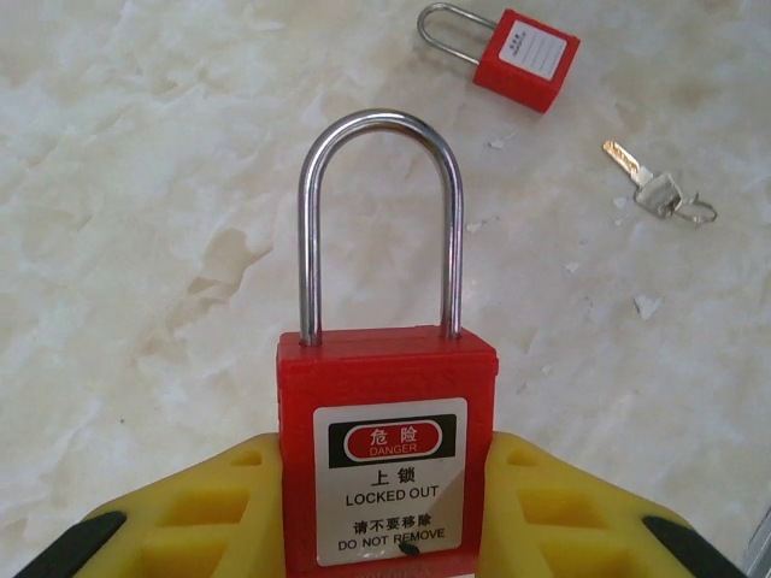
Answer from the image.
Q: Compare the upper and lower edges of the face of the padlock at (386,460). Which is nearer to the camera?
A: the upper edge
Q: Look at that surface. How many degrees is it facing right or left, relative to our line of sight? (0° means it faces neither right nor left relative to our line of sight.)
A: 12° right
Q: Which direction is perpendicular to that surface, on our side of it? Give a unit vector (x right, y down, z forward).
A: x=0.18, y=0.13, z=-0.97
